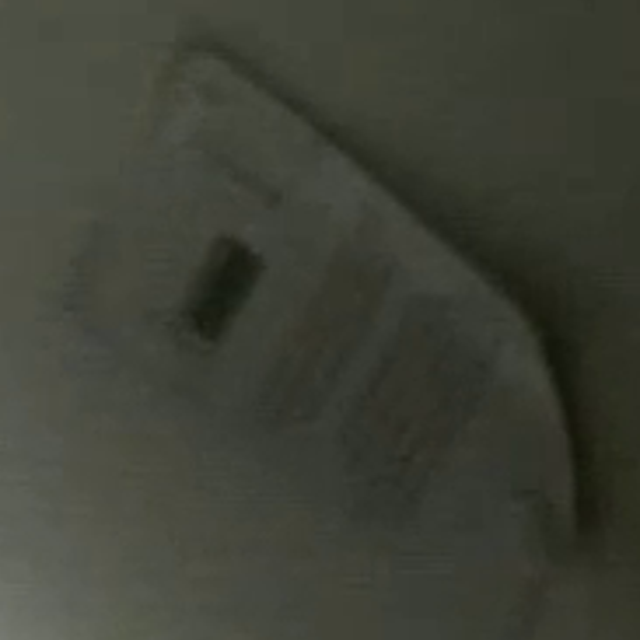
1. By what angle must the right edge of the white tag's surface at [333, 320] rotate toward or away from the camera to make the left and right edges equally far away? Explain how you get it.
Normal (right, down, forward): [-0.64, 0.22, -0.73]
Result: Turn it away from the camera by 41°.
